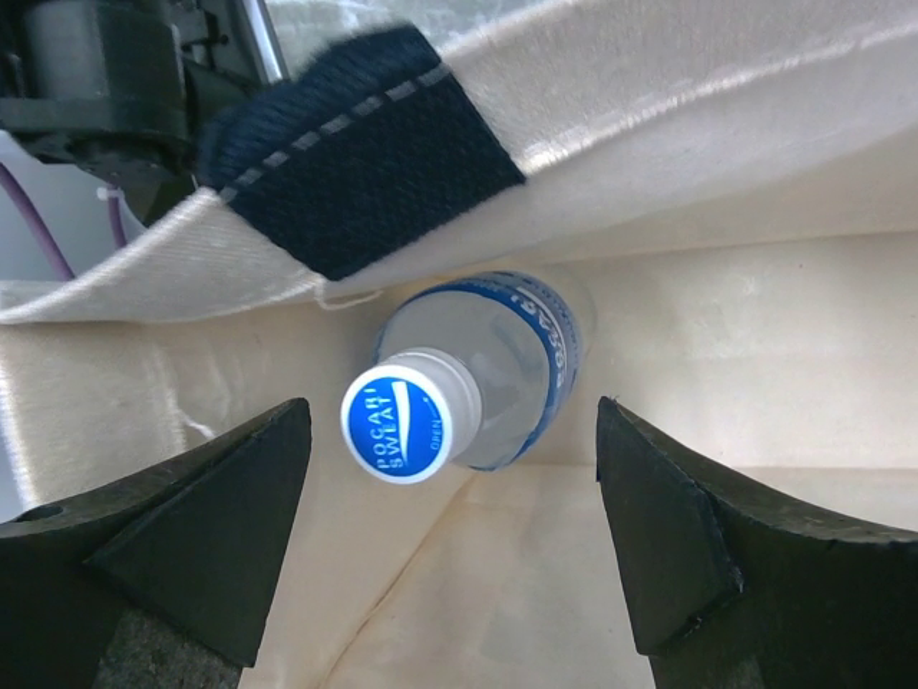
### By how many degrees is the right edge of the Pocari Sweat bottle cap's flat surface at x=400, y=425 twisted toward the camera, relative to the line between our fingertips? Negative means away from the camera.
15

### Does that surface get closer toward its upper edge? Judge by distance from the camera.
yes

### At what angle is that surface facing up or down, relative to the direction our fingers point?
42 degrees up

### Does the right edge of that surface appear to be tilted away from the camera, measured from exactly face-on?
no

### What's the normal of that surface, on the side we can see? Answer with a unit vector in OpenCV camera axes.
[-0.28, 0.15, -0.95]

